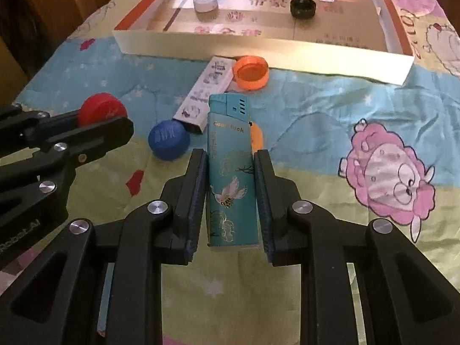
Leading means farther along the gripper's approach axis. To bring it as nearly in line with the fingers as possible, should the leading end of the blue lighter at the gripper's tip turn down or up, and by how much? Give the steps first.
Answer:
Ends: upper [227, 93]; lower [234, 245]
Axis, lower to upper (right, down, forward): [-0.04, -0.94, 0.33]
Fingers: [0.01, -0.55, 0.84]
Result: turn it down by 38 deg
